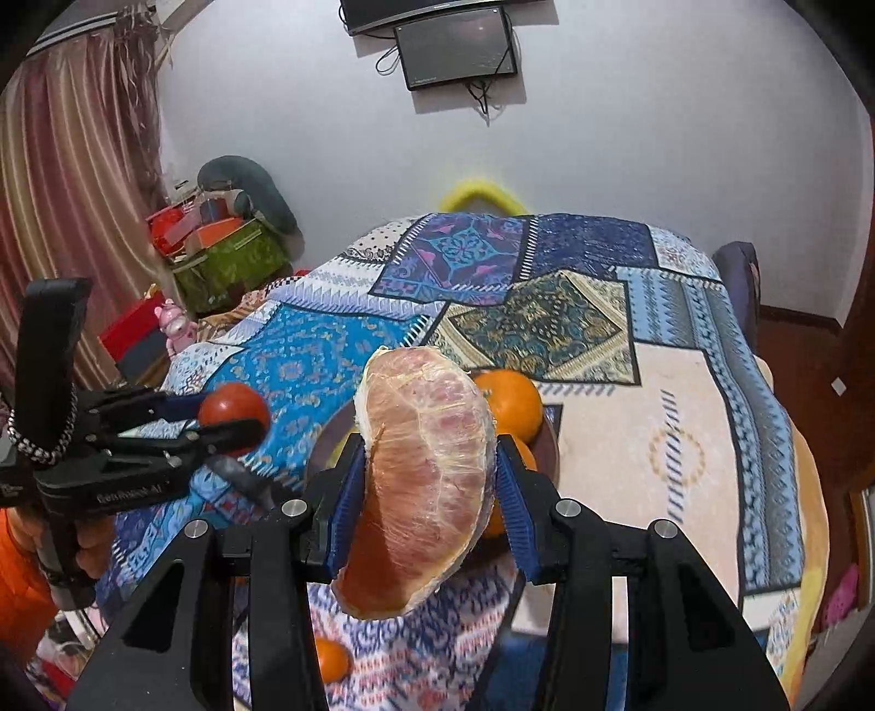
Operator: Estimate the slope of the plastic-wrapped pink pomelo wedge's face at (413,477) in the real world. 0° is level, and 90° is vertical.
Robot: 31 degrees
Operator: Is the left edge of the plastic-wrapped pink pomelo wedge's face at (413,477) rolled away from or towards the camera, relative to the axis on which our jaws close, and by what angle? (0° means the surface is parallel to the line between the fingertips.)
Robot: 6 degrees away from the camera
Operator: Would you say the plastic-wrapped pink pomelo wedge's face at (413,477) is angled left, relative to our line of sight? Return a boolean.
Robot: True
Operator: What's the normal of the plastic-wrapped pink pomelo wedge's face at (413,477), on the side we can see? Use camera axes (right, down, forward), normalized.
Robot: (-0.08, -0.35, -0.94)
